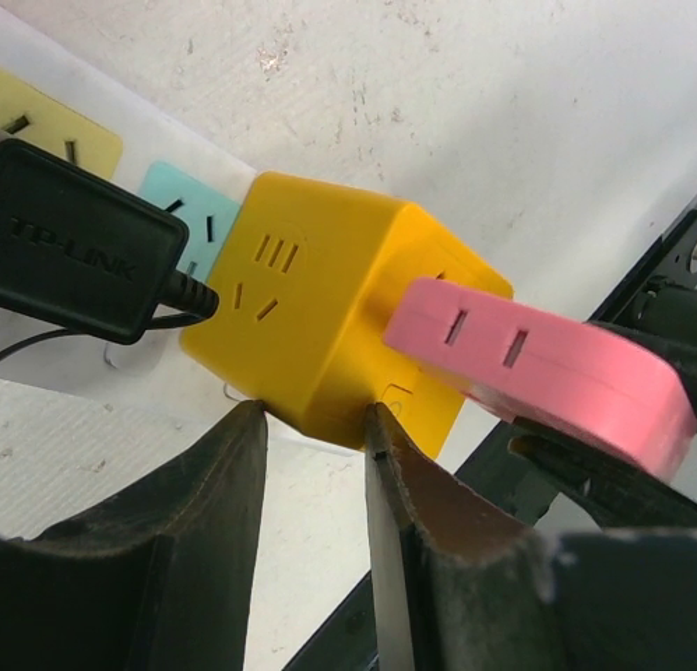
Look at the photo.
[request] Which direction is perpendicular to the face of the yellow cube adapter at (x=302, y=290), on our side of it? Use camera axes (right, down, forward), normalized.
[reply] (-0.56, -0.28, -0.78)
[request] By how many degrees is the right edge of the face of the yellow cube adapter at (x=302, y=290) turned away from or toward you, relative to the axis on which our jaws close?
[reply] toward by 35 deg
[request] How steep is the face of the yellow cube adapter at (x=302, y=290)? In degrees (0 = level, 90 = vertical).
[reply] 85 deg
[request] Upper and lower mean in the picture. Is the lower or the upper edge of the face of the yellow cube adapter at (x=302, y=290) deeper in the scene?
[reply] upper
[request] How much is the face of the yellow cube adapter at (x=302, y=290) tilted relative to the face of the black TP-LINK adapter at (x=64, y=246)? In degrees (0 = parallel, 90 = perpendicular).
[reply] 79 deg
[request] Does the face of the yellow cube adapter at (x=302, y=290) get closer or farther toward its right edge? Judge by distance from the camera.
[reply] closer
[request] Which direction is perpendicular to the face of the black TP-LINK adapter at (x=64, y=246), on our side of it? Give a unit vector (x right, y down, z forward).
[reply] (0.57, 0.31, -0.76)
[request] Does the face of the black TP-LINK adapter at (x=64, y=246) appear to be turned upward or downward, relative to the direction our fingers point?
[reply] up
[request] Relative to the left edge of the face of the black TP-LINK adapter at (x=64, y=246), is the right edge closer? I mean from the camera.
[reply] nope
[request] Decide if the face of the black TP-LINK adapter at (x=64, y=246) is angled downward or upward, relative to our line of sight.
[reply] down
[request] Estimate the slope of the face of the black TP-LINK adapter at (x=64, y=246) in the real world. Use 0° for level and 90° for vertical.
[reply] 6 deg
